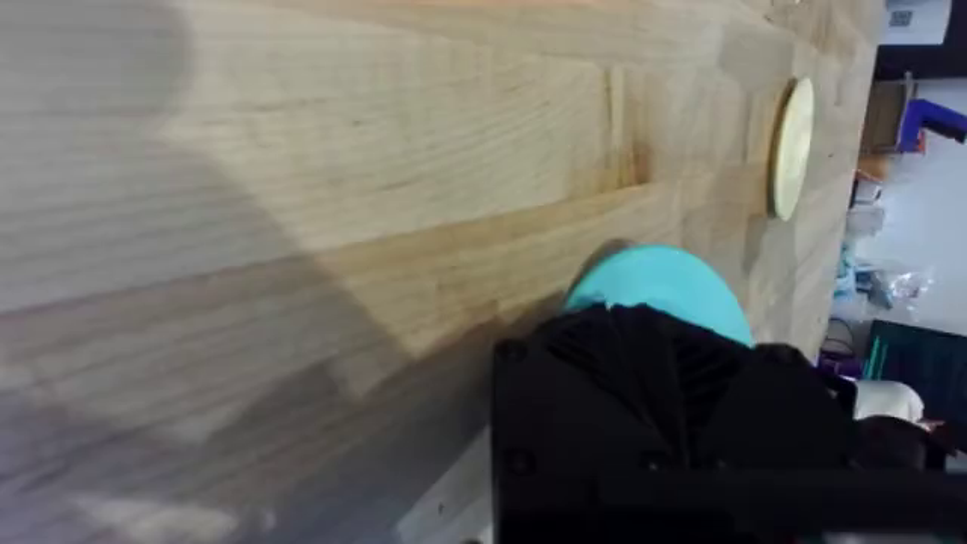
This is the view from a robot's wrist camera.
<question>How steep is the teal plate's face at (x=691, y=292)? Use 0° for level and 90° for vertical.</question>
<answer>28°.</answer>
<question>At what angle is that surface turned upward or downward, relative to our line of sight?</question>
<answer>Down by 4°.</answer>
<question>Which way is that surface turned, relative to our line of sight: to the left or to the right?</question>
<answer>Right.</answer>
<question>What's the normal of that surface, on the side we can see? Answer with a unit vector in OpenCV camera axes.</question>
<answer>x=0.43, y=0.02, z=-0.90</answer>
